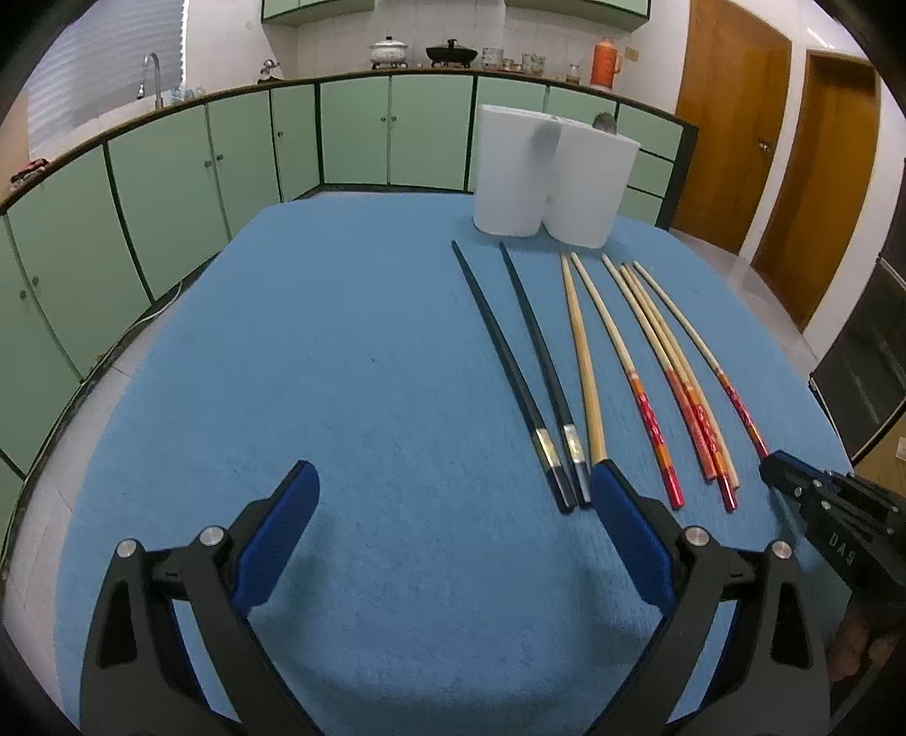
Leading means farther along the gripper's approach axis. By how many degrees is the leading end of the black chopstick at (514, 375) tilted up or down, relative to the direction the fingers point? Up by 31 deg.
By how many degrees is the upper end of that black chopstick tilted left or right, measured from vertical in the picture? Left by 24 deg.
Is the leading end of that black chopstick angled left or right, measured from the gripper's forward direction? Left.
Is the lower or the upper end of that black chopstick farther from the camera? Upper.
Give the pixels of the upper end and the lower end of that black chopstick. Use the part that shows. (452, 241) and (570, 512)
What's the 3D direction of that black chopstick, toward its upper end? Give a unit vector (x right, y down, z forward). (-0.20, -0.71, 0.68)
